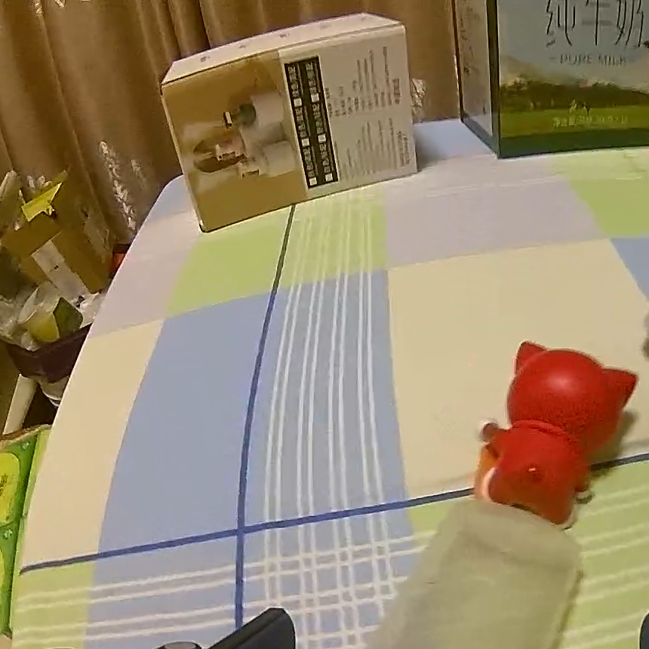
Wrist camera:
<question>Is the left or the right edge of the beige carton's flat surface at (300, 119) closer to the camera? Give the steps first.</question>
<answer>Normal (right, down, forward): [0.20, 0.54, -0.82]
Result: left</answer>
